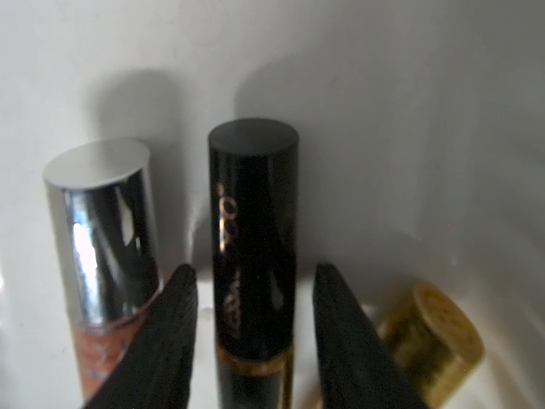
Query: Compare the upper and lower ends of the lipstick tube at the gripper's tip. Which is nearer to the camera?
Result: upper
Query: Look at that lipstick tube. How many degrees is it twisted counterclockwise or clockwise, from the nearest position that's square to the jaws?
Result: 1 degree counterclockwise
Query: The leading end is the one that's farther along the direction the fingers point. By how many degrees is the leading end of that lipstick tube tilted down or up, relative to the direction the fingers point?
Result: 76 degrees up
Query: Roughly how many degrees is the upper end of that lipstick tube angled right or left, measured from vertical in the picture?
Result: 0 degrees
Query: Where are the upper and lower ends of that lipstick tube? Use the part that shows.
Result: (254,118) and (256,408)
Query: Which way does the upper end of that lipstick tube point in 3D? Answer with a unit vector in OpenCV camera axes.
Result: x=0.01, y=-0.87, z=-0.49
